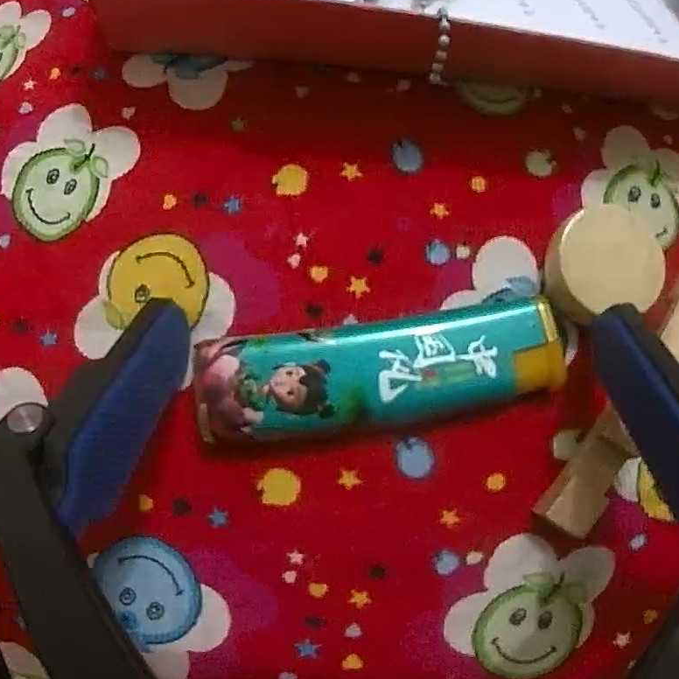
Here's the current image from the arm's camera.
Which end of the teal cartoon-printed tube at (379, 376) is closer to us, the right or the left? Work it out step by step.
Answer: Ends: left (195, 402); right (559, 332)
Axis, right to left (right, down, forward): x=-0.98, y=0.17, z=-0.08
Result: Left
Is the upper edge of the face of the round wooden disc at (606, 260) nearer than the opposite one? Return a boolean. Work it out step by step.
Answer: Normal (right, down, forward): x=-0.02, y=-0.12, z=-0.99
Result: False
